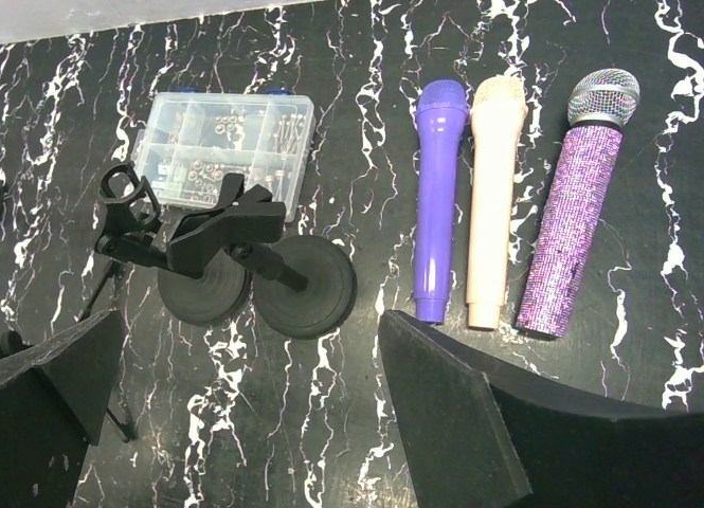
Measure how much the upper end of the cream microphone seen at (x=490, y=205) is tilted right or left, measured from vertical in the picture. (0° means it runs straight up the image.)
3° right
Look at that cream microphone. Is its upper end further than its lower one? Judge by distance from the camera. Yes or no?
yes
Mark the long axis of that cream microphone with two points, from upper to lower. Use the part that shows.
(x=497, y=76) and (x=484, y=328)
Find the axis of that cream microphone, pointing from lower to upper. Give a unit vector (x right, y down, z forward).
[0.08, -0.99, 0.14]
